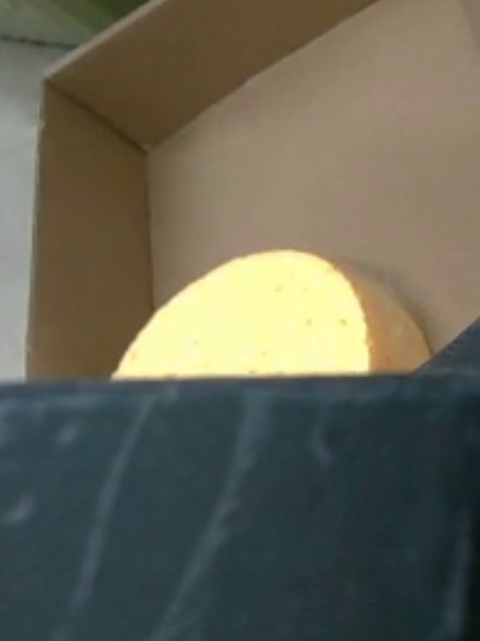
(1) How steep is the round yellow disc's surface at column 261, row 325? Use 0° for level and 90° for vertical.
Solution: 3°
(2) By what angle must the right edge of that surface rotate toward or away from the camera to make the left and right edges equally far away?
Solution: turn it 40° away from the camera
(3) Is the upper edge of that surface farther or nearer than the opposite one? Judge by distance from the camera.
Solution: farther
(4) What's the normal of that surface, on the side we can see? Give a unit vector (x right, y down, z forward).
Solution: x=-0.60, y=-0.41, z=-0.69
